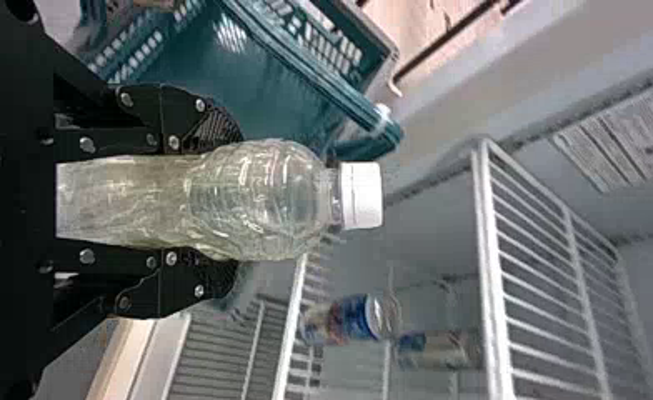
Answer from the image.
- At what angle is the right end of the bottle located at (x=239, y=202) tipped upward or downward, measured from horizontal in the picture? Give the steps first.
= Ends: right (x=381, y=196); left (x=56, y=209)
Result: 2° upward
